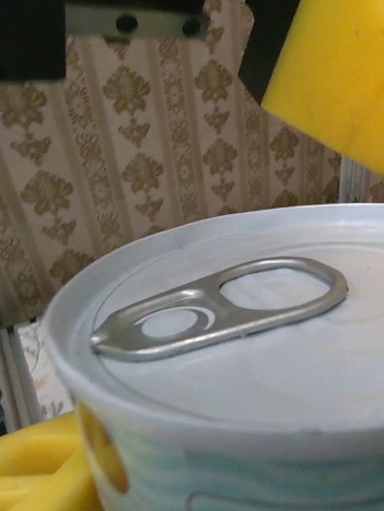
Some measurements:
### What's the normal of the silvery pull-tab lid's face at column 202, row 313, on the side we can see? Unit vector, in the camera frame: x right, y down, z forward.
[-0.14, -0.91, -0.39]

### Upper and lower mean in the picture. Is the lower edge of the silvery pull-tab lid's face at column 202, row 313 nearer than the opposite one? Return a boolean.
true

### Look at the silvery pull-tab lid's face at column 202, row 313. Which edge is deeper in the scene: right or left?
left

